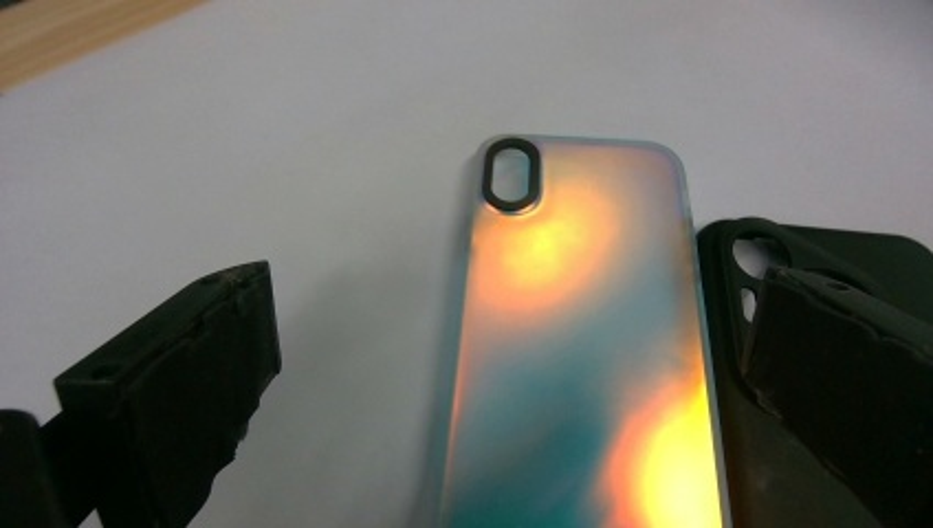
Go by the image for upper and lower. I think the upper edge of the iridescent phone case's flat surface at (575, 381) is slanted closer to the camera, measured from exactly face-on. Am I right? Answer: no
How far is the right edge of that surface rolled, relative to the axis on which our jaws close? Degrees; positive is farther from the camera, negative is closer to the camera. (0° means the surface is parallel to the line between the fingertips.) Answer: -3
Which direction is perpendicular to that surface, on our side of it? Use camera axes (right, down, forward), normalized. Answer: [-0.06, -0.48, -0.88]
